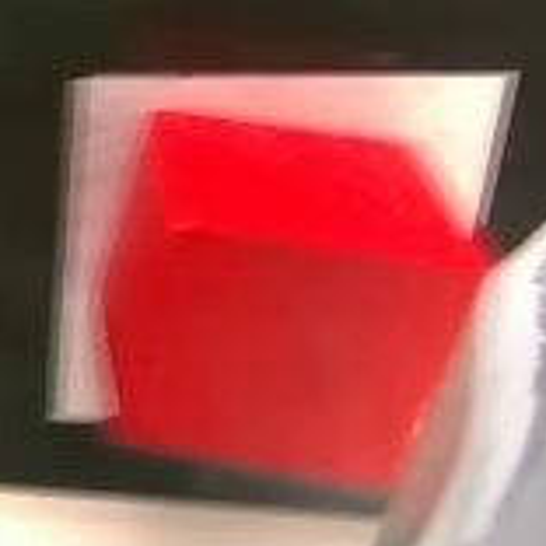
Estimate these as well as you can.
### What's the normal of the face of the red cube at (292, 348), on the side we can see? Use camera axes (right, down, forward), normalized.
(0.05, 0.55, -0.83)

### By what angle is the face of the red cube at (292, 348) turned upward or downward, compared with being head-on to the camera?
36° downward

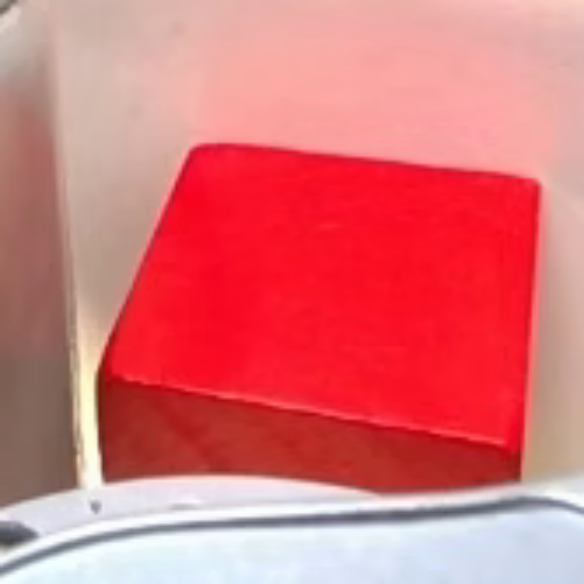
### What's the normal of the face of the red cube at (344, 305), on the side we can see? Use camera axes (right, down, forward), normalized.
(0.04, -0.77, -0.63)

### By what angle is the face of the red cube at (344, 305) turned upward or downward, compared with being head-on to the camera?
50° upward

